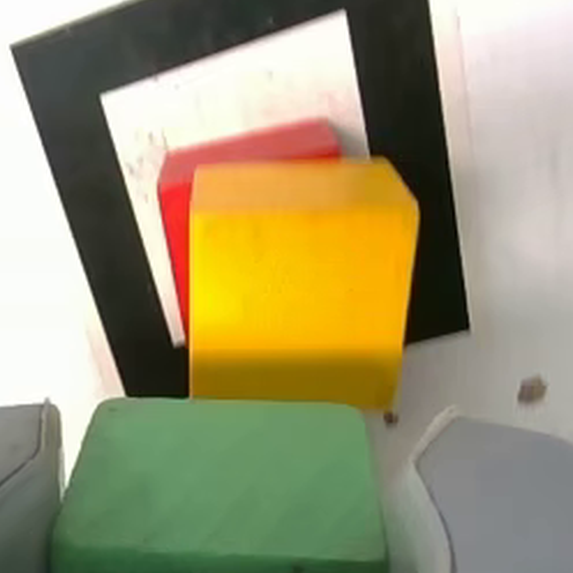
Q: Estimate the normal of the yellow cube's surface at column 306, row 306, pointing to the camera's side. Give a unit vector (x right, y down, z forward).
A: (0.09, 0.26, -0.96)
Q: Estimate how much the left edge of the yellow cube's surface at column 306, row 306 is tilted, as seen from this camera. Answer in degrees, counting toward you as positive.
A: 6
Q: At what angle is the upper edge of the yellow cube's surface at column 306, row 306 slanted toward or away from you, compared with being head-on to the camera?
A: 16 degrees toward
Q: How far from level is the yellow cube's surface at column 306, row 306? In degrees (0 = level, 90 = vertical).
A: 4 degrees
